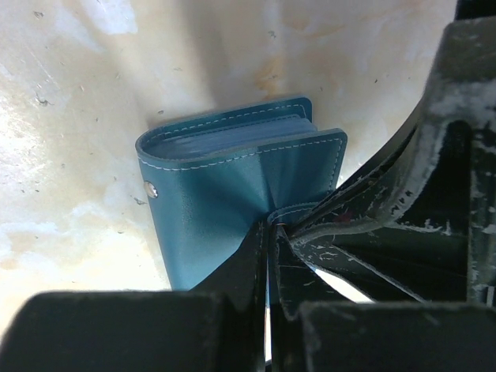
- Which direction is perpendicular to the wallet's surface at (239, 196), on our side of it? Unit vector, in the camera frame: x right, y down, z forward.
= (0.34, 0.60, -0.73)
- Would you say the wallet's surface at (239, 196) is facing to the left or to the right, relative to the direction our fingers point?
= Right
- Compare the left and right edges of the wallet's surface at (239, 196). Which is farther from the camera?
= Right
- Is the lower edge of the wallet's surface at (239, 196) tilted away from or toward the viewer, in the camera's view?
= Away
